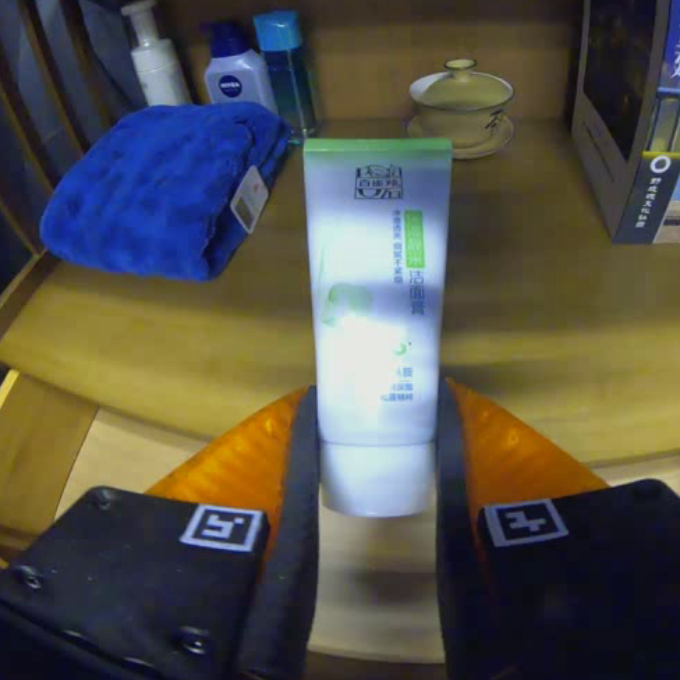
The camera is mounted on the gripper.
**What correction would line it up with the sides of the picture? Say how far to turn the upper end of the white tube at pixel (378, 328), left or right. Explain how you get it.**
Ends: upper (378, 137); lower (379, 516)
Result: 0 degrees

